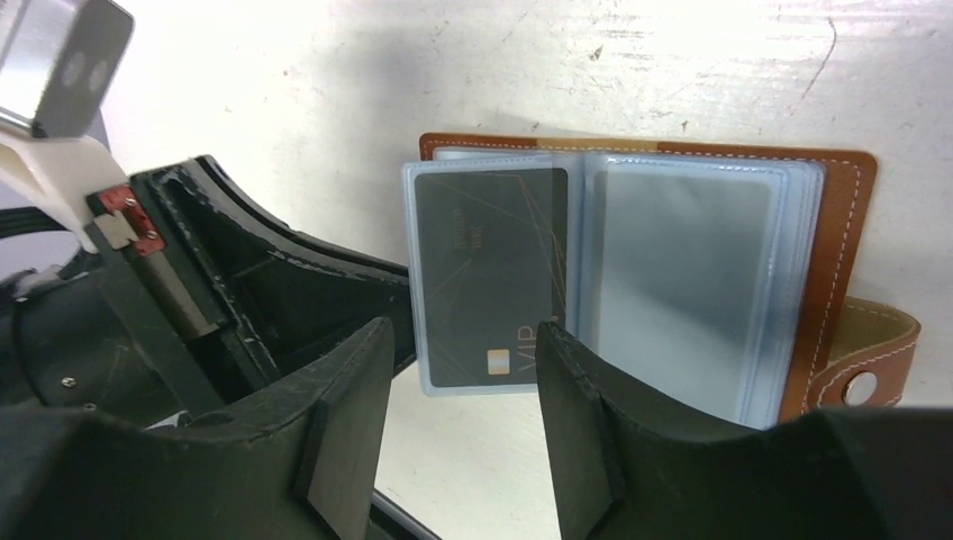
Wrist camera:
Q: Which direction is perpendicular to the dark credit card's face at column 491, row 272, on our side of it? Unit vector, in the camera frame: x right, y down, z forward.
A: (0.03, 0.30, -0.95)
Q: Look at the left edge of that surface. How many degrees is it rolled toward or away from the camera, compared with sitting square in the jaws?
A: 1 deg toward the camera
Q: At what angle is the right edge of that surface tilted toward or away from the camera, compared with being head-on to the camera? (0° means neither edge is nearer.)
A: 4 deg away from the camera
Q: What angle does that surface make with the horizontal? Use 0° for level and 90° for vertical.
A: 38 deg
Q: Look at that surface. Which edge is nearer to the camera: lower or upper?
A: the upper edge
